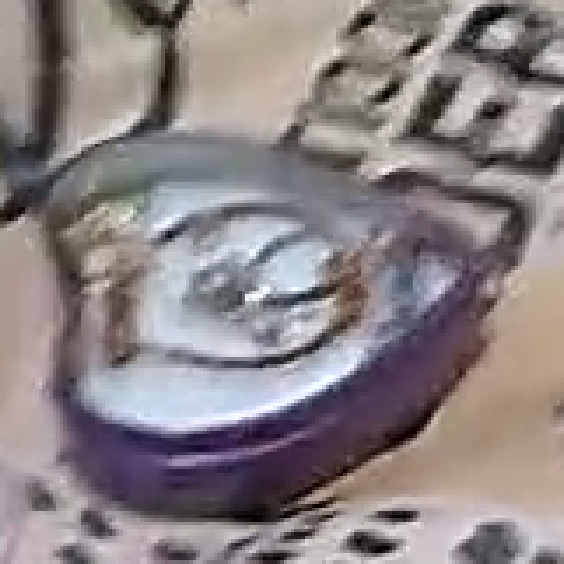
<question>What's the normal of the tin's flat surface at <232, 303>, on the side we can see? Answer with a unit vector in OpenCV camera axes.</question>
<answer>(-0.03, -0.64, -0.76)</answer>
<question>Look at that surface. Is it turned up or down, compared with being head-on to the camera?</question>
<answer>up</answer>
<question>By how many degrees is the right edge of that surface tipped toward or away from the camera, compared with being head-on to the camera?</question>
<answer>toward the camera by 3°</answer>
